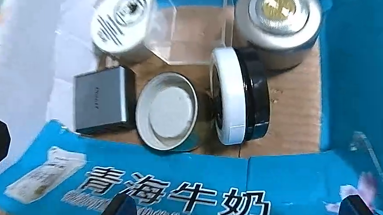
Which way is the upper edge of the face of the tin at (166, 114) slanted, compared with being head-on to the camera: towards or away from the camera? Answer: Away from the camera.
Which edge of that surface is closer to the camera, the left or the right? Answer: The right edge.
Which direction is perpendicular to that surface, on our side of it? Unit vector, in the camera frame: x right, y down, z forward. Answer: x=-0.46, y=-0.15, z=-0.88
